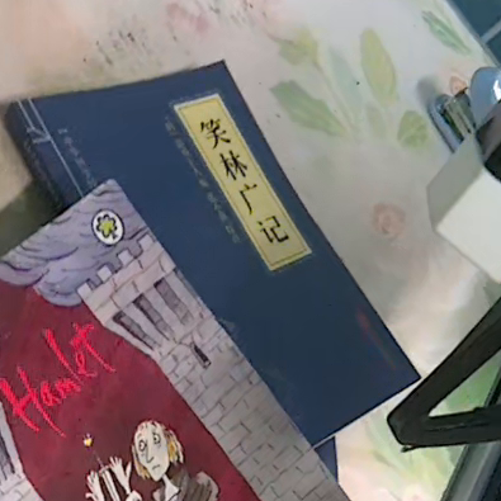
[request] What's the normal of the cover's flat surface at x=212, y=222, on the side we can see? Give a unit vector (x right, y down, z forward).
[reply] (0.50, -0.53, -0.68)
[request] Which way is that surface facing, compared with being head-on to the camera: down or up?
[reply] up
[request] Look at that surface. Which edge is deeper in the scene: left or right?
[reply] the right edge
